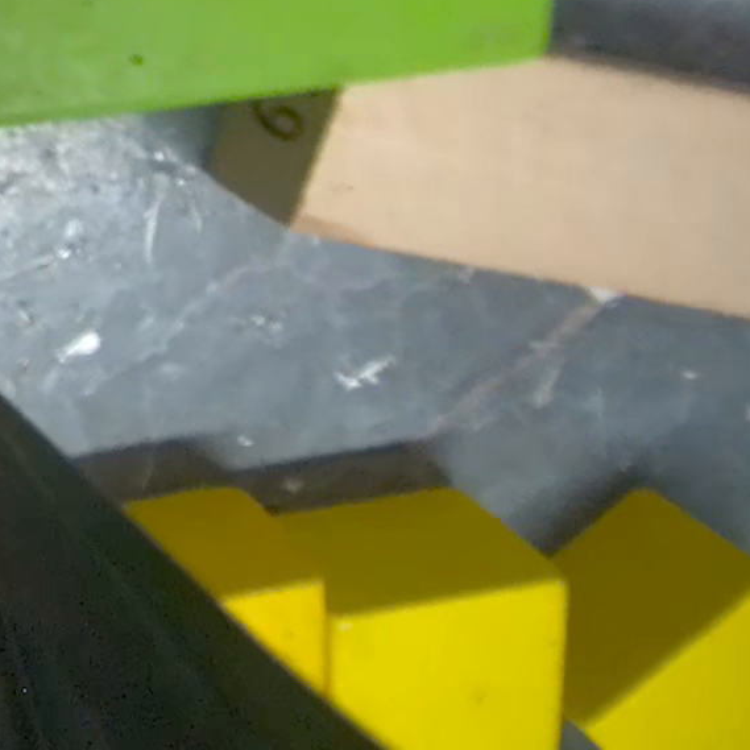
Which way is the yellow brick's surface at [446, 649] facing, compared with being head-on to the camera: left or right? right
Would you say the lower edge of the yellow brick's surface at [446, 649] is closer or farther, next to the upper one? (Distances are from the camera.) farther
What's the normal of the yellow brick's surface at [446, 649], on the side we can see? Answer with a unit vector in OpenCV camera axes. (0.63, 0.48, -0.61)
